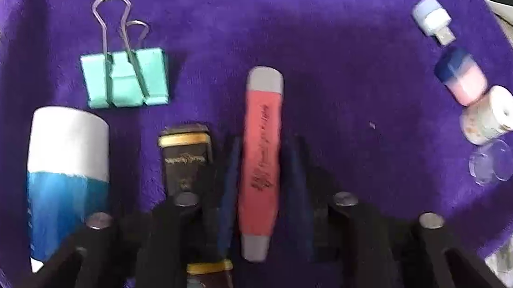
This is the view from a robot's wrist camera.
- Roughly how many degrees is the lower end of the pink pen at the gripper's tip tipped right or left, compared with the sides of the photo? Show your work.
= Ends: lower [254, 262]; upper [267, 66]
Result: 4 degrees left
